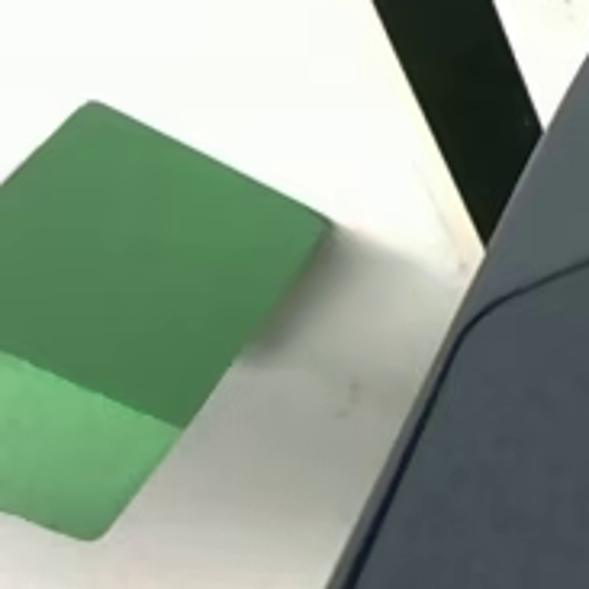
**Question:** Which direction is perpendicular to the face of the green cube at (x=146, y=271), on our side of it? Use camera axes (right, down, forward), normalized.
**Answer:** [0.30, -0.46, -0.84]

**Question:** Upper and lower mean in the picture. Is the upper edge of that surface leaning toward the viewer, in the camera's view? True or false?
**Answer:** false

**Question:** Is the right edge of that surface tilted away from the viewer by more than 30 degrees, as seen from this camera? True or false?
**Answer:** false

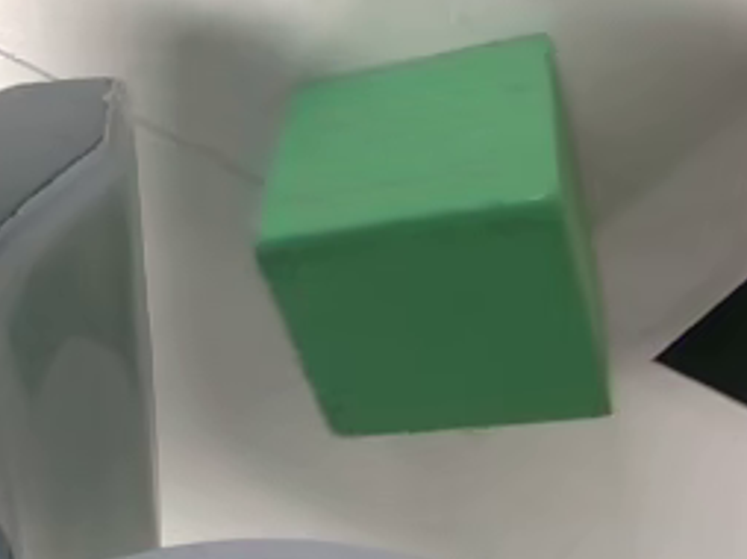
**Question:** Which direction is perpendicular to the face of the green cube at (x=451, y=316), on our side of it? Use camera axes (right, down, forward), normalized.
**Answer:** [-0.09, 0.66, -0.75]

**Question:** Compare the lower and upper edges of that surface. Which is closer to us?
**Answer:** upper

